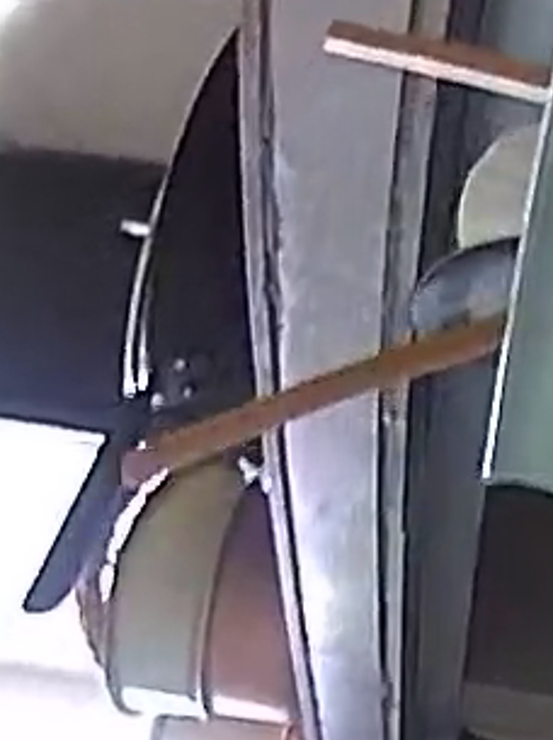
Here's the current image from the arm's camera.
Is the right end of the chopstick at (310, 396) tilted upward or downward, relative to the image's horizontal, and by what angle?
20° upward
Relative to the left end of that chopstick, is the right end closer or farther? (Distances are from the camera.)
Closer
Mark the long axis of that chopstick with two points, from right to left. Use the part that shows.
(504, 330) and (120, 472)
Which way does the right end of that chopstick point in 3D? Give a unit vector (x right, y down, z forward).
x=0.90, y=-0.29, z=-0.34
